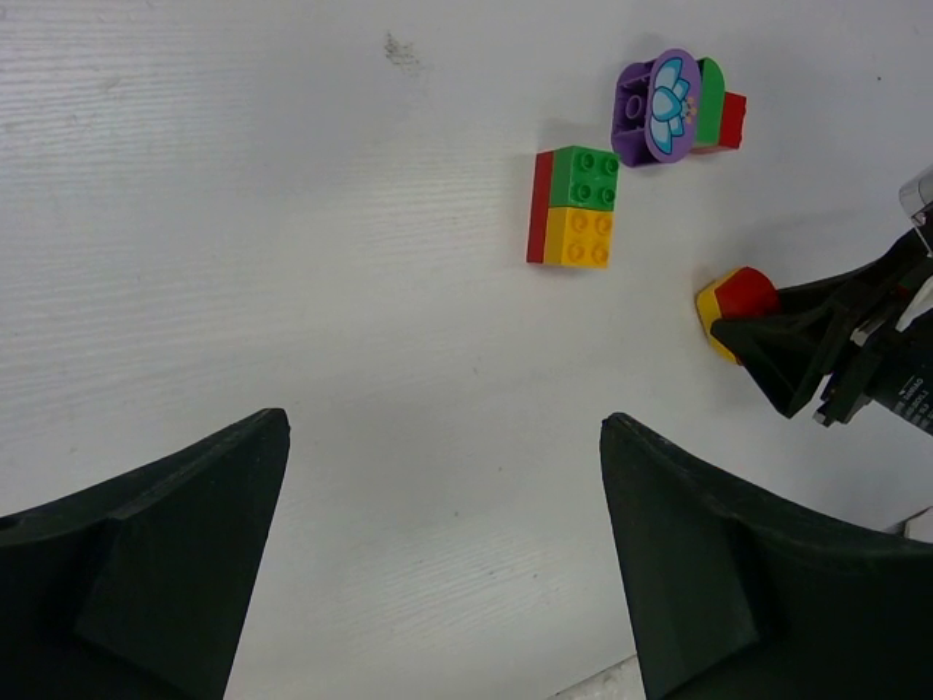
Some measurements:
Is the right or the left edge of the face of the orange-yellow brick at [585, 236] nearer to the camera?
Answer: left
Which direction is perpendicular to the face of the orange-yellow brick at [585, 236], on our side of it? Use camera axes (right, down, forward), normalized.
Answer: x=0.37, y=0.22, z=-0.90
